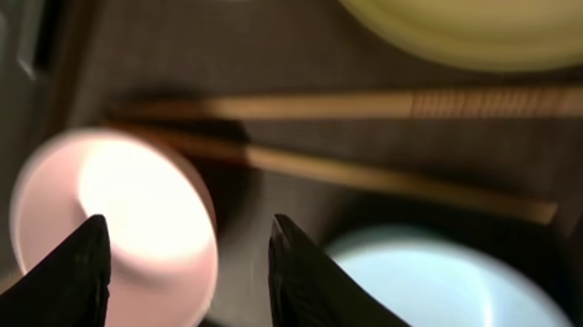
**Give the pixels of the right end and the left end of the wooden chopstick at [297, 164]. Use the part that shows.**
[556, 216] and [106, 126]

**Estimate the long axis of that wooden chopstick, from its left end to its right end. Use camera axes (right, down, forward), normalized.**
x=0.98, y=0.18, z=0.00

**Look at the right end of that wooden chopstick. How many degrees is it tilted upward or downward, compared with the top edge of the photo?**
11° down

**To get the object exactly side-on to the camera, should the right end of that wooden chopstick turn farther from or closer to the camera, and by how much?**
turn it 1° closer to the camera

